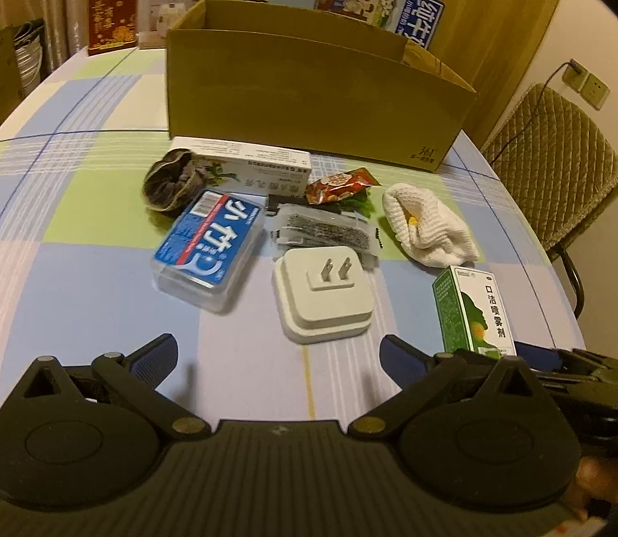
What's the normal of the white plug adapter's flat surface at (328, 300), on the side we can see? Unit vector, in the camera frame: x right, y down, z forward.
x=0.25, y=-0.52, z=-0.82

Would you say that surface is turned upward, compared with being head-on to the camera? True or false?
True.

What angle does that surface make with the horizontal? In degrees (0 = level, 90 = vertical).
1°.

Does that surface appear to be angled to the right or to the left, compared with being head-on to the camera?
To the right.

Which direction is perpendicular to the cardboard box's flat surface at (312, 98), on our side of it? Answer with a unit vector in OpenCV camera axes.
x=0.12, y=0.86, z=-0.50

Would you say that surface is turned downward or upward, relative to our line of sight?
Downward.

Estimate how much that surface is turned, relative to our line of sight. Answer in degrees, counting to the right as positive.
10

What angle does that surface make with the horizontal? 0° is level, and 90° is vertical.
89°.

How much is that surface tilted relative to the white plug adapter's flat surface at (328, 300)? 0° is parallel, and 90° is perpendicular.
90°.

